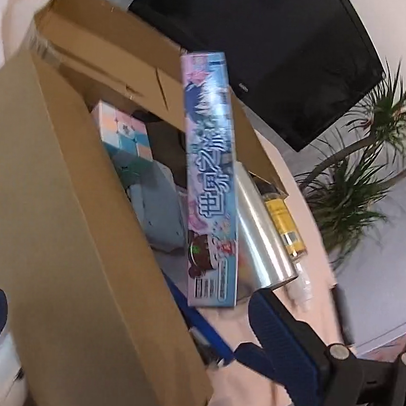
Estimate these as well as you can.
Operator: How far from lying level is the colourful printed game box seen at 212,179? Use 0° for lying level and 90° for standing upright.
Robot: 26°
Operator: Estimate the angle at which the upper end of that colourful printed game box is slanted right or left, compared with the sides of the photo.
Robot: Left by 2°
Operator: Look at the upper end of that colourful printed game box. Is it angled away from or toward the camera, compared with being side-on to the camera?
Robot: Away from the camera
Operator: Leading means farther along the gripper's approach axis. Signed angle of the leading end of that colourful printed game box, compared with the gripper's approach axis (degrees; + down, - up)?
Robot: -67
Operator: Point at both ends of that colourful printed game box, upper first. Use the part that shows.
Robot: 203,52 and 210,306
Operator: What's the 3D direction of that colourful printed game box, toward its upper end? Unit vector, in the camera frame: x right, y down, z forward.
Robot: (-0.01, -0.99, 0.13)
